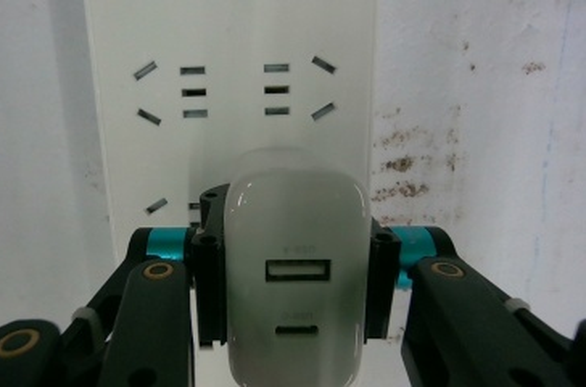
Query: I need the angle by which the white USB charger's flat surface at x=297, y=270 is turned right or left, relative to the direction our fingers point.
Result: left by 2°
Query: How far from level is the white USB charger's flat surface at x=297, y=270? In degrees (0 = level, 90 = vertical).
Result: 2°
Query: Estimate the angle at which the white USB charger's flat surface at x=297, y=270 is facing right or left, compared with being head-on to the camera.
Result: right by 7°
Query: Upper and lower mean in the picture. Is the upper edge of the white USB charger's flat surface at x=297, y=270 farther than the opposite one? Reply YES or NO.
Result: NO
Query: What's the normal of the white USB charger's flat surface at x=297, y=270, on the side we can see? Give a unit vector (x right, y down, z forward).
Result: (0.11, 0.18, -0.98)
